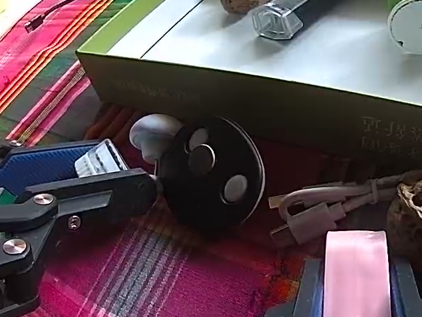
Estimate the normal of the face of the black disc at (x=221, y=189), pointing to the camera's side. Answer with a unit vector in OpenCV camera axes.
x=-0.29, y=-0.13, z=-0.95
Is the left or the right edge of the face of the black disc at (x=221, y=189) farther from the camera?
left
